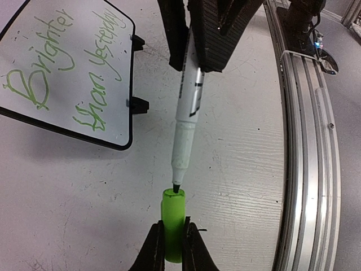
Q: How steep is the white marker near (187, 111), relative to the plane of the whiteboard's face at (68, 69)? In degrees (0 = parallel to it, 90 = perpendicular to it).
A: 29°
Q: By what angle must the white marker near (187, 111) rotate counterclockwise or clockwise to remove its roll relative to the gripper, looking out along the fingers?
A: Turn it 7° counterclockwise
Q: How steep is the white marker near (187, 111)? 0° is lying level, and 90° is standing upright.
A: 33°
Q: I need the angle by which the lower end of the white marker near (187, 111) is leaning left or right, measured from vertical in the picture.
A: 6° left
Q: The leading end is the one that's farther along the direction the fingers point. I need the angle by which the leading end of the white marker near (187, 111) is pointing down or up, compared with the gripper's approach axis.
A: 73° up
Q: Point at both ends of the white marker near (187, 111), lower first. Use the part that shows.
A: (177, 192) and (195, 30)
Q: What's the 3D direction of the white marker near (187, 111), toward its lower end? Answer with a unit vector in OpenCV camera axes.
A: [-0.11, 0.98, 0.16]
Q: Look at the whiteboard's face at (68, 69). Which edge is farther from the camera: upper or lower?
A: The upper edge
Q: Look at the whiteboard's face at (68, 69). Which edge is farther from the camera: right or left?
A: The right edge
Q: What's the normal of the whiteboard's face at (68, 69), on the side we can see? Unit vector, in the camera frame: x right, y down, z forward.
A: [0.81, -0.31, -0.50]
